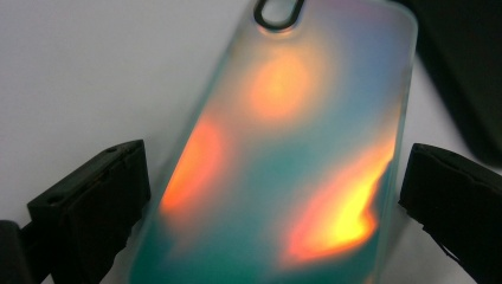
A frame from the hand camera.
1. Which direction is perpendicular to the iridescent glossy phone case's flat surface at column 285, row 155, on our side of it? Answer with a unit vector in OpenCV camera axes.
x=-0.02, y=-0.31, z=-0.95
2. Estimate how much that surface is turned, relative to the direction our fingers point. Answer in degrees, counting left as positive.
1
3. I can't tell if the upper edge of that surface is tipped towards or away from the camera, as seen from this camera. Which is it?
away
